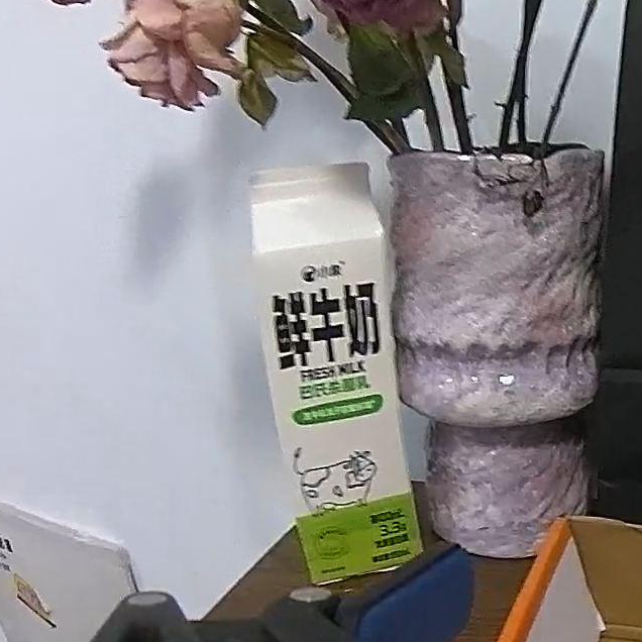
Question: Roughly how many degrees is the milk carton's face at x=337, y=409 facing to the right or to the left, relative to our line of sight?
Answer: Right by 7 degrees.

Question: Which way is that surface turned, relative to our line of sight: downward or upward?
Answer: Down.

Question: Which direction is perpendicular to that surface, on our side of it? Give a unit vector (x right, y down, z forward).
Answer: x=0.09, y=0.21, z=-0.97

